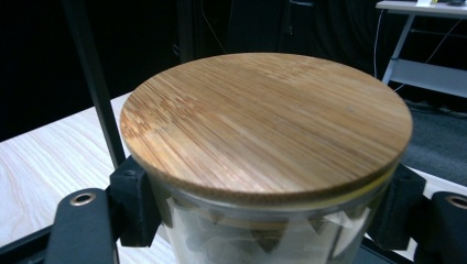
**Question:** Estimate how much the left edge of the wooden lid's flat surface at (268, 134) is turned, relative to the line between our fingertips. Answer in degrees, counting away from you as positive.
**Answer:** 3

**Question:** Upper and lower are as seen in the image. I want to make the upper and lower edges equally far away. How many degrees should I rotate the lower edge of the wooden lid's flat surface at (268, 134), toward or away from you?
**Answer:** Turn it 53 degrees away from me.

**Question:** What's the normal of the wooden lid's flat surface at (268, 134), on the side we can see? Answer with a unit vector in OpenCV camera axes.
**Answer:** [-0.04, -0.80, -0.60]

